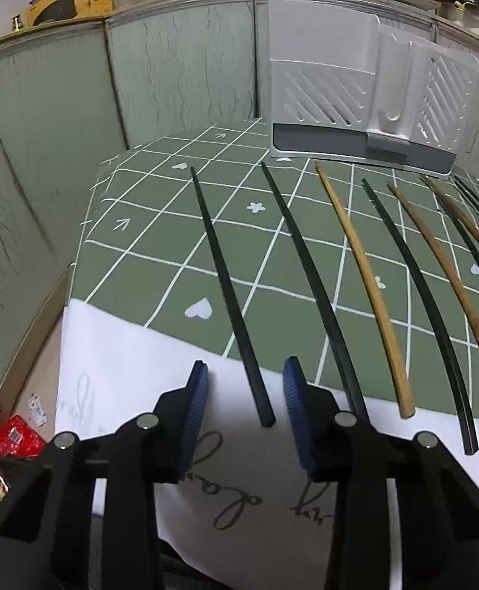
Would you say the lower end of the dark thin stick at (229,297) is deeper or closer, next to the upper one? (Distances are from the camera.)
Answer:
closer
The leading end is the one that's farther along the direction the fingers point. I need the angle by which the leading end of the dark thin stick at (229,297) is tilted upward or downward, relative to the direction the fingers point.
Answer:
up by 38 degrees
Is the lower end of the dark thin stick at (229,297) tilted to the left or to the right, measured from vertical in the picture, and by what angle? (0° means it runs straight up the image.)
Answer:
right by 17 degrees
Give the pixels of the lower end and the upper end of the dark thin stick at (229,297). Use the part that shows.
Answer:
(270,427) and (191,166)
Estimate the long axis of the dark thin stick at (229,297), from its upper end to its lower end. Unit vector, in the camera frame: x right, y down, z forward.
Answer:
x=0.25, y=0.77, z=-0.59
